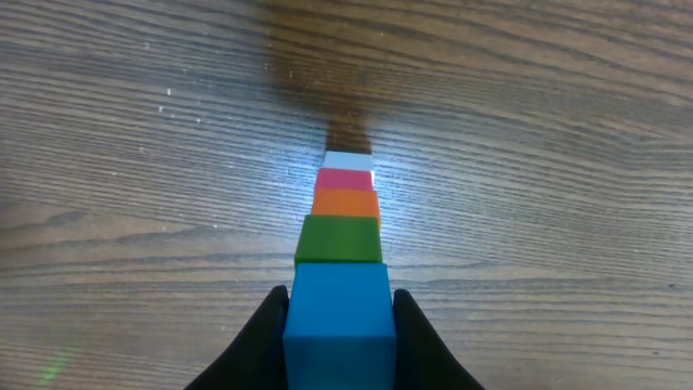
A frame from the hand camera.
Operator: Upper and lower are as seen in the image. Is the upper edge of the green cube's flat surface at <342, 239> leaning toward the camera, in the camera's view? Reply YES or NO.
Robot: NO
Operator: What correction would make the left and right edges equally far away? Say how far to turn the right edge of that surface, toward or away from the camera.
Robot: turn it 7 degrees toward the camera
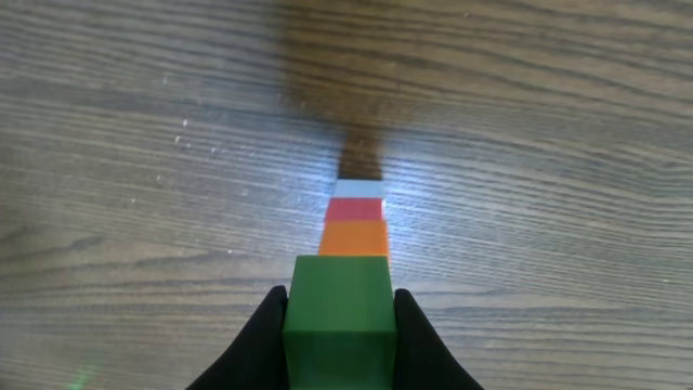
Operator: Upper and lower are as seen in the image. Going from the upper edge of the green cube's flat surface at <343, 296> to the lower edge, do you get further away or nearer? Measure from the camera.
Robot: nearer
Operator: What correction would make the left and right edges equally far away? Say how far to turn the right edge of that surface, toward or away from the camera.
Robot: turn it 1 degree away from the camera
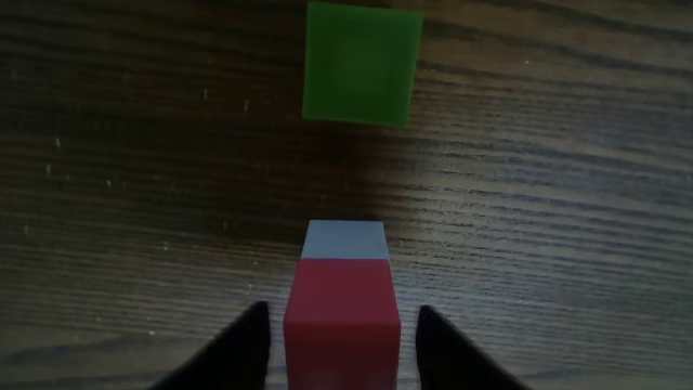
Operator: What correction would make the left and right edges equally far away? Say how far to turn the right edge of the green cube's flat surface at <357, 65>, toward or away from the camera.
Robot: turn it 2 degrees toward the camera
